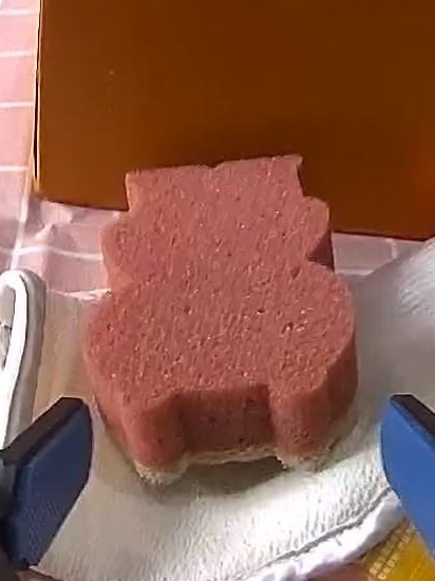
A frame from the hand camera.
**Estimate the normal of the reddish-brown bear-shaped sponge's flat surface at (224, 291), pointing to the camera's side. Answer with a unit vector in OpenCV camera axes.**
(-0.08, -0.79, -0.61)

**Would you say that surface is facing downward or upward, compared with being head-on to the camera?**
up

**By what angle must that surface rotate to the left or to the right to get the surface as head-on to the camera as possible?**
turn it right by 7°

